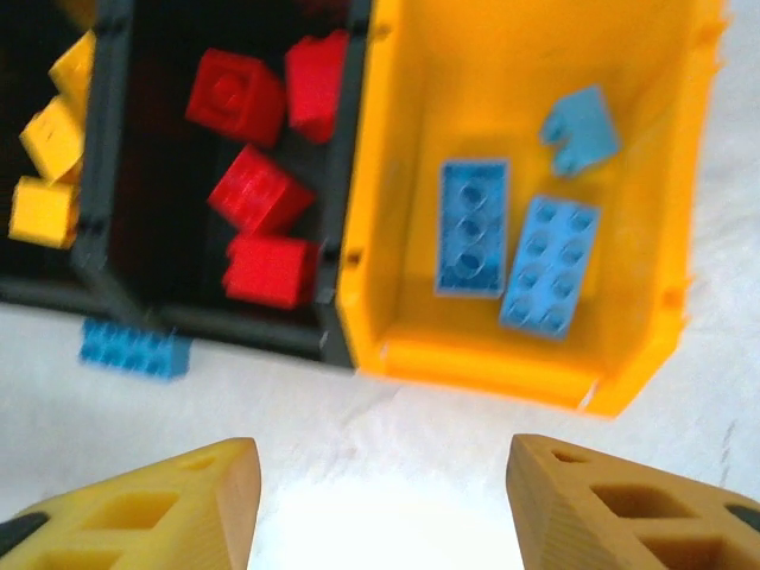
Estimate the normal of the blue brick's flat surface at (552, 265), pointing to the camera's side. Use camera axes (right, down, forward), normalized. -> (-0.30, -0.04, -0.95)
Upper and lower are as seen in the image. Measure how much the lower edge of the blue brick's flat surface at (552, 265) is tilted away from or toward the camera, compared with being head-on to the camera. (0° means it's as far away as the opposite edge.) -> toward the camera by 5 deg
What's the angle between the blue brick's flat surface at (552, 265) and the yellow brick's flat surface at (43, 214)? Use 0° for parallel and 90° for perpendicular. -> 9 deg
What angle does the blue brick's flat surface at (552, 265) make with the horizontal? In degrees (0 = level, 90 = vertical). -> 7 deg
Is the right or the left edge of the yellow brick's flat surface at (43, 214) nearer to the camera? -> the right edge
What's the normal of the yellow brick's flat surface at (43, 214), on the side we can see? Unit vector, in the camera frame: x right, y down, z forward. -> (-0.16, 0.01, -0.99)
